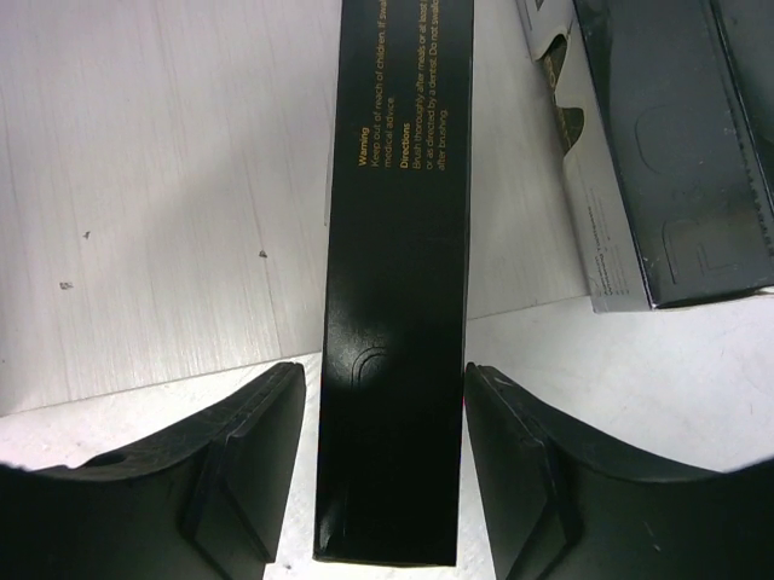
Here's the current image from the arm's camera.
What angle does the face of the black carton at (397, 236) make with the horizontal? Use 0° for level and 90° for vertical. 2 deg
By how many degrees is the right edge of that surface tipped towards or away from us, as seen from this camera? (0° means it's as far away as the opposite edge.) 3 deg away
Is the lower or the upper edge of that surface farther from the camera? Upper
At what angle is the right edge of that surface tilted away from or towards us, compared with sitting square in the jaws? 1 deg away
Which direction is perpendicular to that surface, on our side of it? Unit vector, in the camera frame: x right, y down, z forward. [0.03, -0.08, -1.00]
